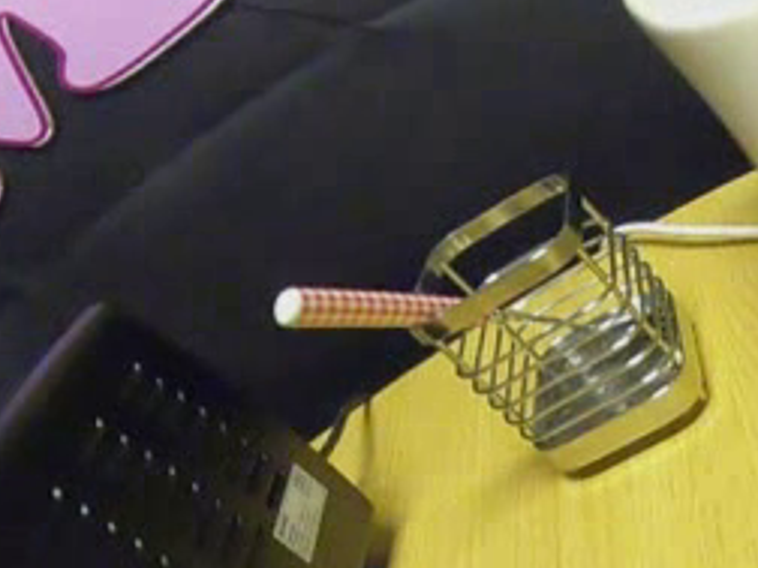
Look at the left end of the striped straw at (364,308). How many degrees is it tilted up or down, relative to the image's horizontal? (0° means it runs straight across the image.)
0 deg
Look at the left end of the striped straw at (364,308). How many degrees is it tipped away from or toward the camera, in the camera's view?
toward the camera by 37 deg
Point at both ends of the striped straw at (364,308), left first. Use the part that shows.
(274,309) and (454,310)
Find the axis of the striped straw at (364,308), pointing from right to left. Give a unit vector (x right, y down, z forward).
[-0.79, -0.05, -0.61]
